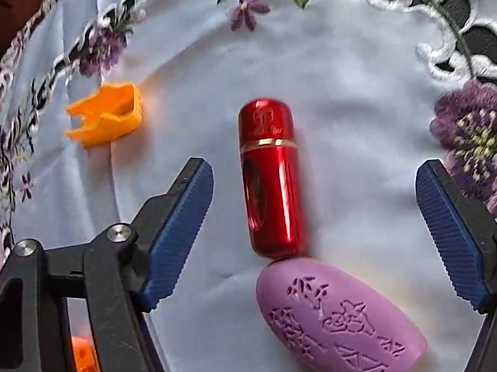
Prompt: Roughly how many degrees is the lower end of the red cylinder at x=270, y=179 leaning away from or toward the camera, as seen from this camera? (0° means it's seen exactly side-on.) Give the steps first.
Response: Ends: lower x=278, y=258; upper x=265, y=98
Axis, upper to lower (right, down, forward): [0.05, 0.99, -0.16]
Result: 10 degrees toward the camera

